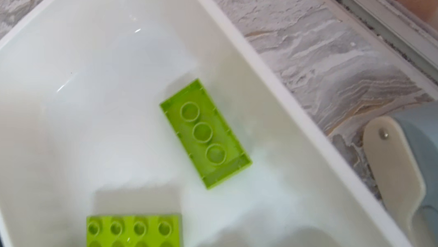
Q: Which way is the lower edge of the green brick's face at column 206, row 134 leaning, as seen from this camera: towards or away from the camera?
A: Towards the camera
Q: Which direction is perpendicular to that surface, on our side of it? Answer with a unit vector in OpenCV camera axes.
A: [-0.04, -0.18, -0.98]
